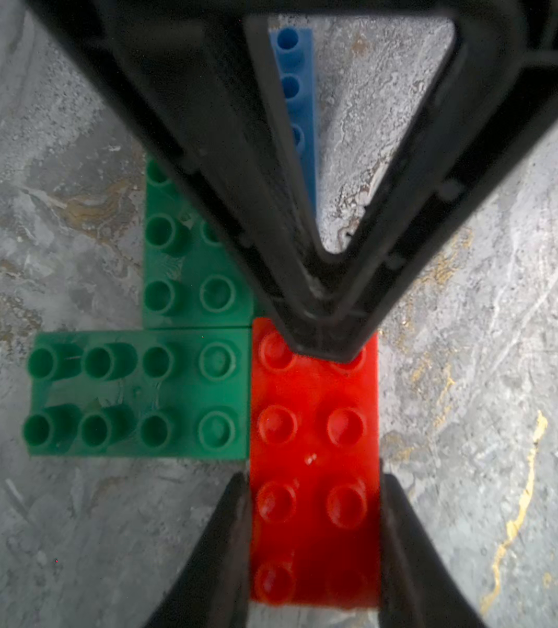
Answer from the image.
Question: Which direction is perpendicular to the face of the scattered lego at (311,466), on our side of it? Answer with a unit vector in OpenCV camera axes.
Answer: (-0.16, -0.13, -0.98)

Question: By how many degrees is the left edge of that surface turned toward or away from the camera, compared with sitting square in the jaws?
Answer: Away by 3°.

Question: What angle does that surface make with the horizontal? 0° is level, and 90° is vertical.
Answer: 5°.

